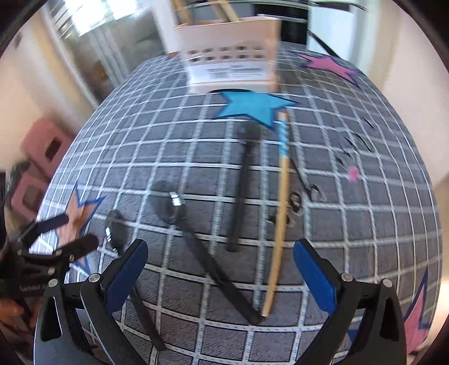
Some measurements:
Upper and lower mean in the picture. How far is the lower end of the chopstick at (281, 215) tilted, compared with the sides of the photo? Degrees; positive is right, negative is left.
-5
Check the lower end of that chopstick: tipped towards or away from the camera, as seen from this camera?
towards
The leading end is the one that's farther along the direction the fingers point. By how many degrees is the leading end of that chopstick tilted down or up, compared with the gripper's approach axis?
50 degrees up
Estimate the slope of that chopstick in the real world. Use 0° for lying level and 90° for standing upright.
1 degree
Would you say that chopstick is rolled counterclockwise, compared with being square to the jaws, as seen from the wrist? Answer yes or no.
no
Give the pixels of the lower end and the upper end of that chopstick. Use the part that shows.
(264, 316) and (282, 112)
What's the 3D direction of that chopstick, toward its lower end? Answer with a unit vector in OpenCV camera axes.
(-0.20, 0.86, -0.47)
